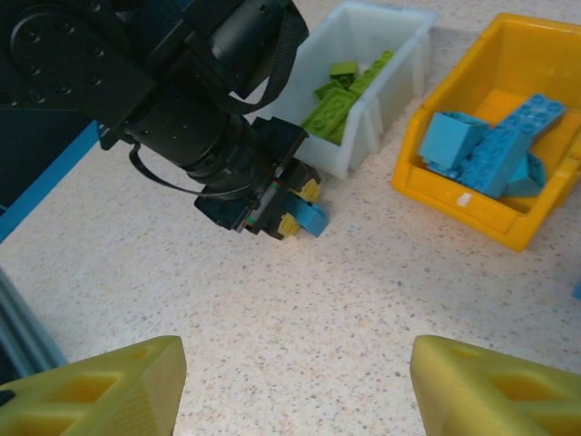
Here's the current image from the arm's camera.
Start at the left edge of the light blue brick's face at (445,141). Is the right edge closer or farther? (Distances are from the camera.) closer
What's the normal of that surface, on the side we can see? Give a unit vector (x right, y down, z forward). (-0.65, 0.30, -0.70)
